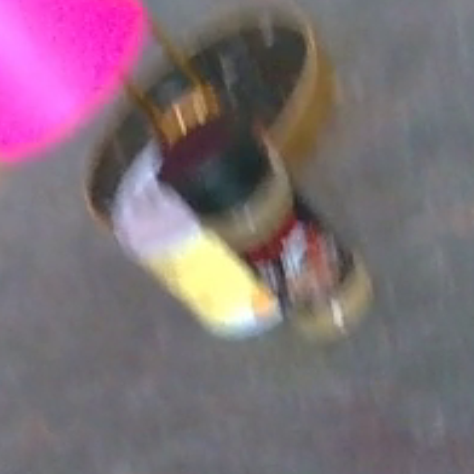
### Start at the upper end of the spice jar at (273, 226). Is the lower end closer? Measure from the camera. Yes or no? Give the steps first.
Ends: lower (354, 326); upper (192, 127)
Axis, upper to lower (right, down, forward): (0.54, 0.64, 0.54)
Result: no

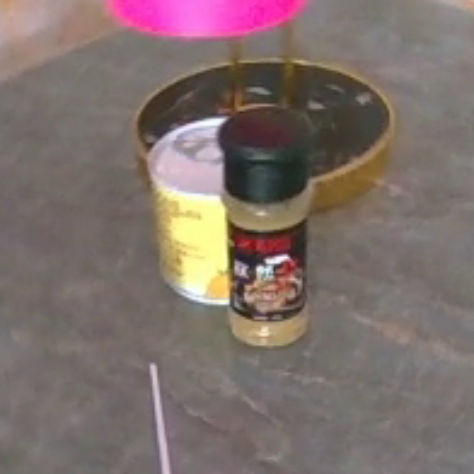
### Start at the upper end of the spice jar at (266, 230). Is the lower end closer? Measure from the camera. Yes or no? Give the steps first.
Ends: lower (265, 346); upper (268, 107)
Axis, upper to lower (right, down, forward): (0.02, 0.87, 0.50)
Result: no

